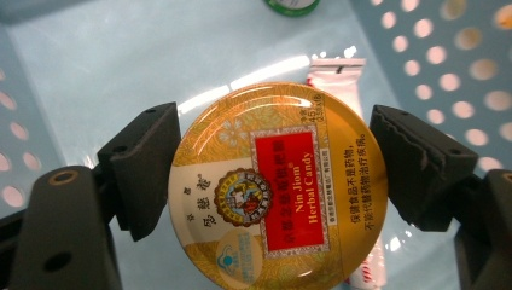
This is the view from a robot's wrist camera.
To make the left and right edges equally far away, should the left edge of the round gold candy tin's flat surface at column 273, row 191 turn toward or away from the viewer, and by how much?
turn it 8° away from the viewer
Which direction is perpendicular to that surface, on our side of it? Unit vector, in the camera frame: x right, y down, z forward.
[0.06, -0.02, -1.00]
